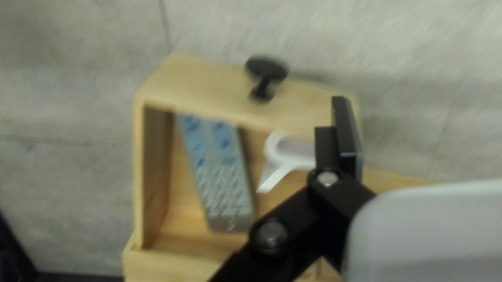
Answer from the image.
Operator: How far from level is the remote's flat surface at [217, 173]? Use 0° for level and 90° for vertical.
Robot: 5 degrees
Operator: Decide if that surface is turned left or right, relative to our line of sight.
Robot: left
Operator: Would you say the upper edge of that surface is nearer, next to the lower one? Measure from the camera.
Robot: yep
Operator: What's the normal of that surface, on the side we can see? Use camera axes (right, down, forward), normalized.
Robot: x=-0.17, y=0.60, z=-0.78
